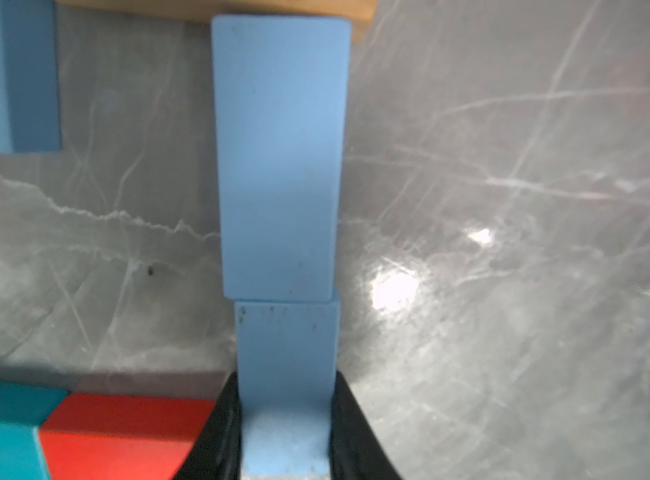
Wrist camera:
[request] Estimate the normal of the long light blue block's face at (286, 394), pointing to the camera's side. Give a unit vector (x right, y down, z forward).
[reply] x=0.17, y=0.26, z=-0.95
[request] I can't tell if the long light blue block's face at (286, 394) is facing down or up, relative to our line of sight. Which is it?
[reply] down
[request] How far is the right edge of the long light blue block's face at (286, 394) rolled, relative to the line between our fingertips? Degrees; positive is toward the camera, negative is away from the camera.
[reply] 1
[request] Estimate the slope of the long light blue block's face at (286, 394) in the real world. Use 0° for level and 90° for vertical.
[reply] 3 degrees
